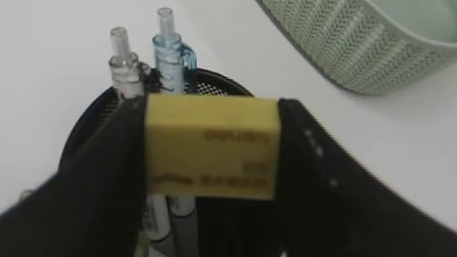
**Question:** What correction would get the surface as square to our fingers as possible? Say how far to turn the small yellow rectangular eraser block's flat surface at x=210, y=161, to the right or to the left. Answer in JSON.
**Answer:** {"turn": "right", "degrees": 1}

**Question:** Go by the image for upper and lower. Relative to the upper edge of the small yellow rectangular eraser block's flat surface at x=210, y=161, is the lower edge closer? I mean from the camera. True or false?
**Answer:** False.

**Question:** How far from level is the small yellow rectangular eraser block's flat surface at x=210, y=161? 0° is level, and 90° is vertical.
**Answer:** 56°.

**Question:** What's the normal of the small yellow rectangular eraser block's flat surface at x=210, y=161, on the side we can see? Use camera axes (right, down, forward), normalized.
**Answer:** [0.02, 0.57, -0.82]

